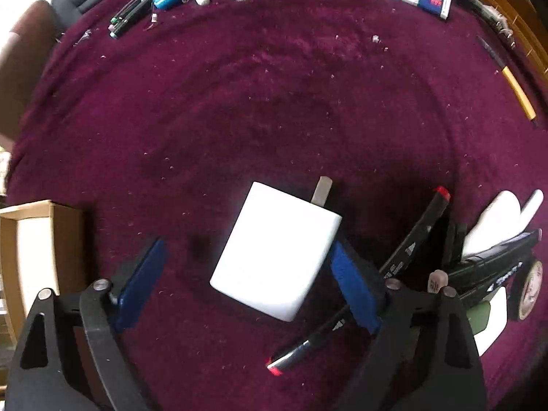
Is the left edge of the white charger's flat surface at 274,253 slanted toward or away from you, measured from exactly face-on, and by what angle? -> away by 4°
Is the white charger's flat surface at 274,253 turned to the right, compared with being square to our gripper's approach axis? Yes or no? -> no
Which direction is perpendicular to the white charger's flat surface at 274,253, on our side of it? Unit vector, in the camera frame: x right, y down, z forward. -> [-0.08, -0.08, -0.99]
